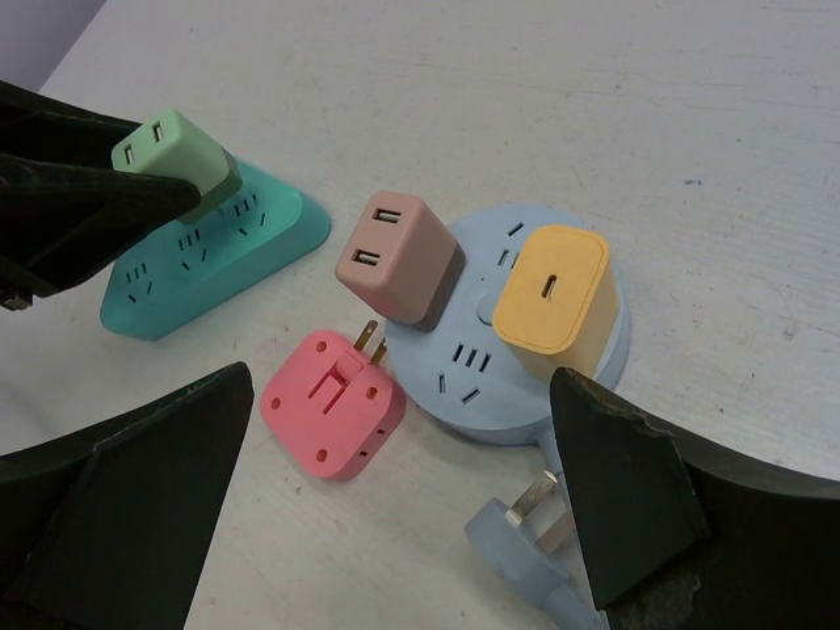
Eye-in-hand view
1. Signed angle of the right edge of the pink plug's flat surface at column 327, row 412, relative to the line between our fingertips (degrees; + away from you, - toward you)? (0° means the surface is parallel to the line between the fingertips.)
-23
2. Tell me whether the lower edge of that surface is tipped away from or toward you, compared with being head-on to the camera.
toward
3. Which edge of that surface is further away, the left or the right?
left
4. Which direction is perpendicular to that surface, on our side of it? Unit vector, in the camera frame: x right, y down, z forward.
(-0.39, -0.40, -0.83)
